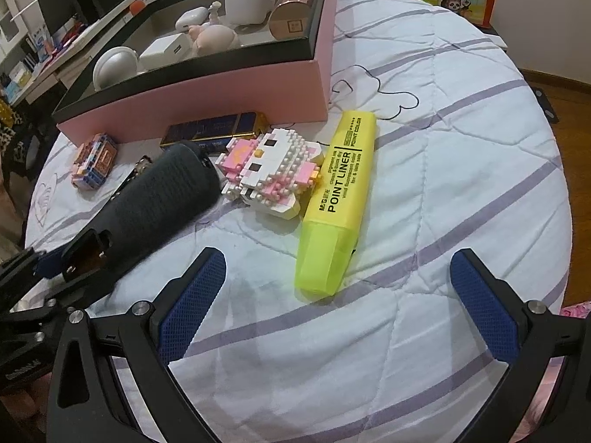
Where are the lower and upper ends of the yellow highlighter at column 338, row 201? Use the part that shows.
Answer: column 313, row 292 and column 362, row 110
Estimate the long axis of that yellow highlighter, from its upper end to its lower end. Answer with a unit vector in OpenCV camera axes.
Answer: x=-0.30, y=0.89, z=-0.33
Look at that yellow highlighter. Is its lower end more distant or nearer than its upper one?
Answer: Nearer.
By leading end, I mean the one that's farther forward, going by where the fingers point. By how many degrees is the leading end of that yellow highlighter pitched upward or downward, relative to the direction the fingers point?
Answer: Upward by 43°.
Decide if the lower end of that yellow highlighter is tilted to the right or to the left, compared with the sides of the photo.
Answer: To the left.
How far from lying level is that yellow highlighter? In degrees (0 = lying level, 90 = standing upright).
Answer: 2°.
